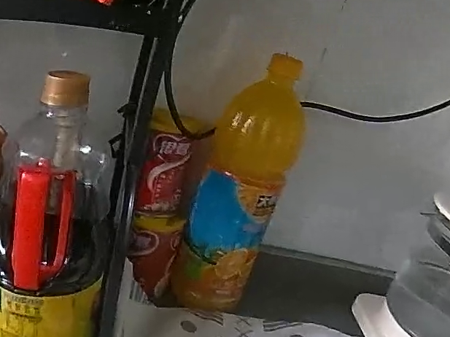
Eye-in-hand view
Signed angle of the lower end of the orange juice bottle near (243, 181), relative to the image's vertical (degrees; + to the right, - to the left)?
-20

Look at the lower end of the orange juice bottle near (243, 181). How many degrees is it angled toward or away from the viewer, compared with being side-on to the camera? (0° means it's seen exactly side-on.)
away by 17°

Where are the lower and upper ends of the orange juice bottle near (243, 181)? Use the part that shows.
(198, 310) and (290, 56)

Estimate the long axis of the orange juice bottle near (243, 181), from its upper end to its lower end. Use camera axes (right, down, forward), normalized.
x=-0.30, y=0.92, z=0.27

